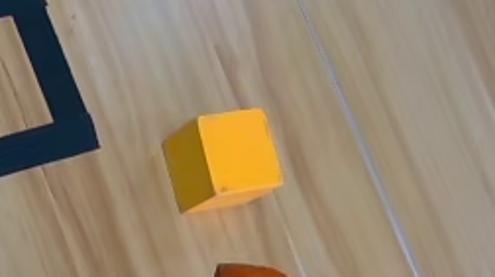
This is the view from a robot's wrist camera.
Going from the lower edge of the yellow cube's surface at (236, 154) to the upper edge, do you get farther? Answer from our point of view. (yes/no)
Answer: yes
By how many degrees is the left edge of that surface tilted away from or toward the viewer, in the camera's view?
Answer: toward by 30°
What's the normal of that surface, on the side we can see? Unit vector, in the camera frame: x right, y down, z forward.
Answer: [0.49, -0.31, -0.82]
